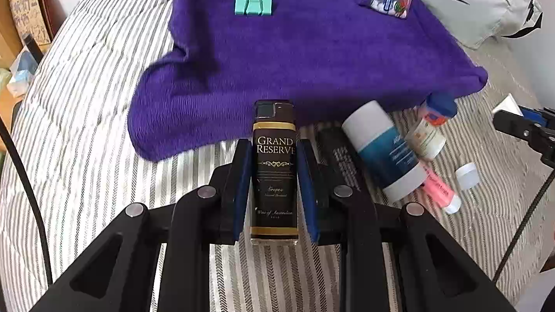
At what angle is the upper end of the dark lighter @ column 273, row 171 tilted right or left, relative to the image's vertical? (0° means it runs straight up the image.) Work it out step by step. Ends: upper column 272, row 100; lower column 273, row 241
Result: 0 deg.
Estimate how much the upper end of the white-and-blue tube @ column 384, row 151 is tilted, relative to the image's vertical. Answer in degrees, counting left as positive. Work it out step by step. Ends: upper column 356, row 109; lower column 409, row 194
Result: 32
